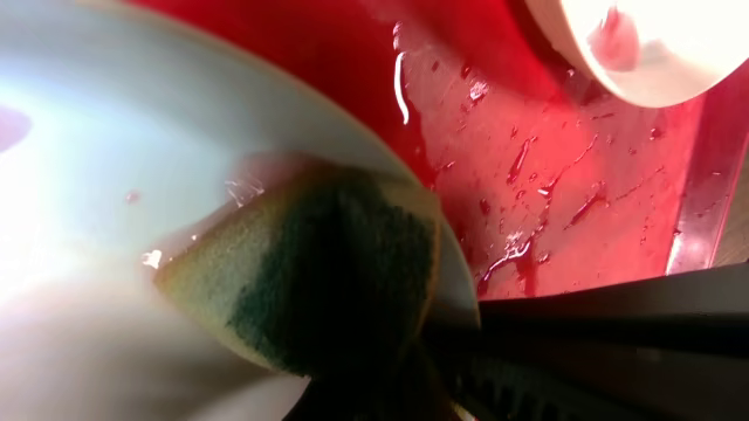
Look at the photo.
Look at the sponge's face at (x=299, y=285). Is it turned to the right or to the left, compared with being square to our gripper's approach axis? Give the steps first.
Normal (right, down, forward): [0.17, 0.06, -0.98]
Fingers: [0.01, -0.44, 0.90]
Result: Right
